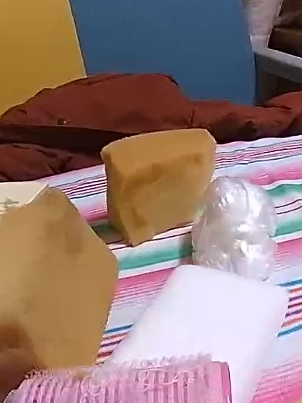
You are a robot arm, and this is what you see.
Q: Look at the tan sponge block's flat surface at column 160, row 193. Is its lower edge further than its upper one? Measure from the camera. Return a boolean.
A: True
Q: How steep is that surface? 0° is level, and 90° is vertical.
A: 83 degrees.
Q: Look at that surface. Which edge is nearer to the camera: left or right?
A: The left edge.
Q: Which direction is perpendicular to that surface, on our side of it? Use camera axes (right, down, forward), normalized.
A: x=0.51, y=0.45, z=-0.73
